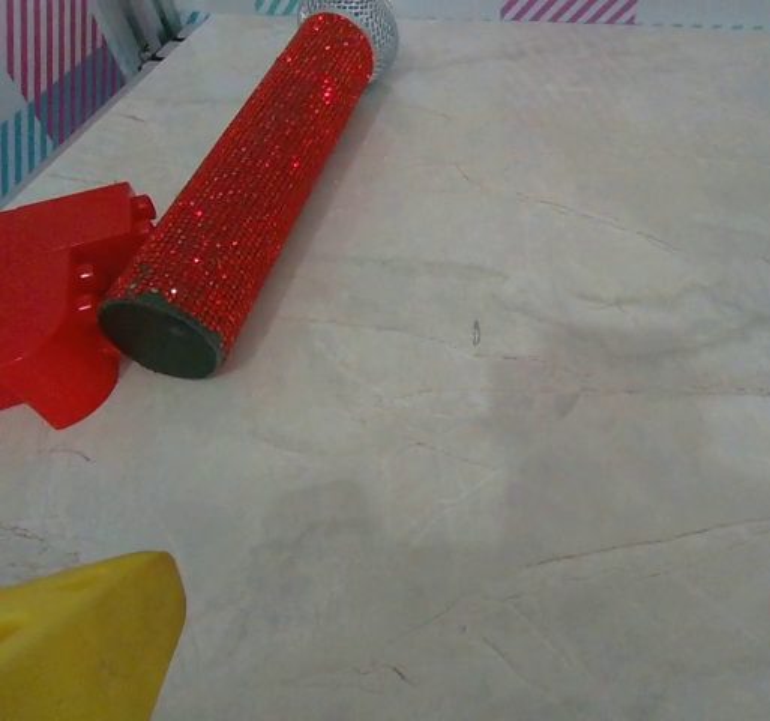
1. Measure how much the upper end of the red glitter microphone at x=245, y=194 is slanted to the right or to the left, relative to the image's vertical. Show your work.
Ends: upper x=349, y=17; lower x=145, y=367
Result: Right by 30°.
